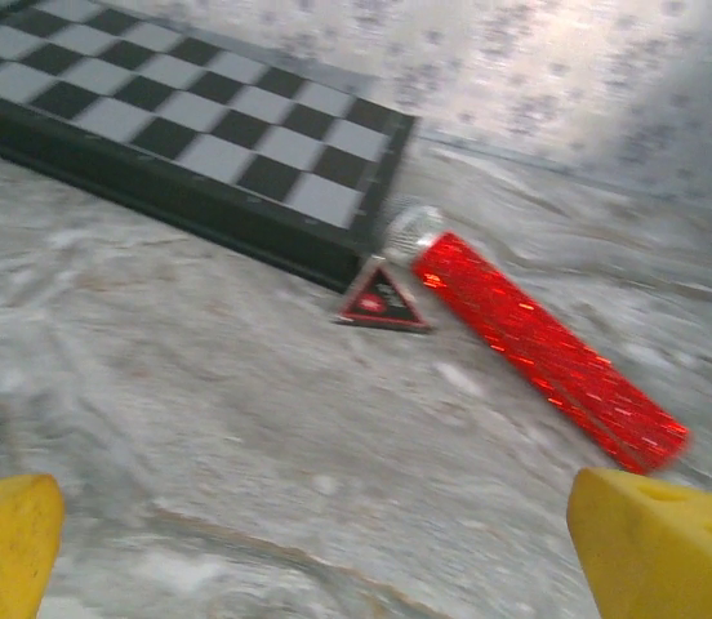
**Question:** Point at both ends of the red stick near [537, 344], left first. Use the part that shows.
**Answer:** [427, 247] and [669, 462]

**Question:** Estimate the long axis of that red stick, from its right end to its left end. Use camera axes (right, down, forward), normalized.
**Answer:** (-0.68, -0.68, 0.26)

